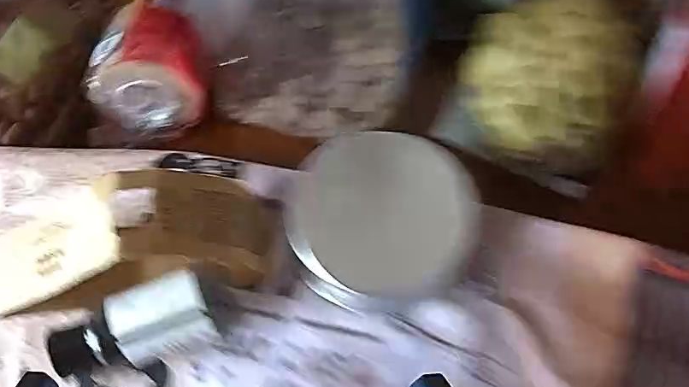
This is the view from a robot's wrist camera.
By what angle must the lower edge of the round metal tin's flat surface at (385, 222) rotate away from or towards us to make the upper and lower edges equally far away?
turn it away from us by 23 degrees
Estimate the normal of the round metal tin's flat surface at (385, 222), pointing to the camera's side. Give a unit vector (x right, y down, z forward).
x=-0.03, y=-0.43, z=-0.90
